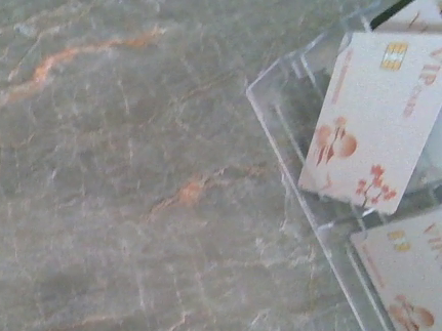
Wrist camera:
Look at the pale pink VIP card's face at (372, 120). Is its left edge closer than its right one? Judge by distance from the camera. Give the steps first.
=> Normal (right, down, forward): x=-0.59, y=0.06, z=-0.80
Result: No.
